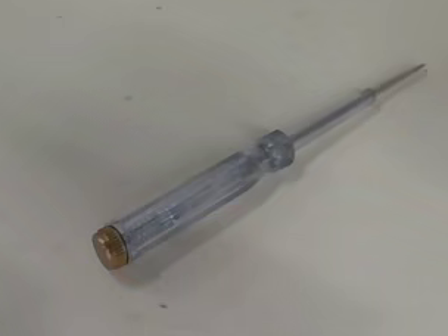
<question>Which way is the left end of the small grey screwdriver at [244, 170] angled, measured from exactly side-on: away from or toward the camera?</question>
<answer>Toward the camera.</answer>
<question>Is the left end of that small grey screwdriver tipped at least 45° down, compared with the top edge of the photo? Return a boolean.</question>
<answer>False</answer>
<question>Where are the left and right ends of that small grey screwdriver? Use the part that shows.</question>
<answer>[98, 256] and [424, 65]</answer>
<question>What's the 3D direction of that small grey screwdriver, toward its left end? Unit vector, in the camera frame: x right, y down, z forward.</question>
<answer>[-0.73, 0.40, -0.56]</answer>
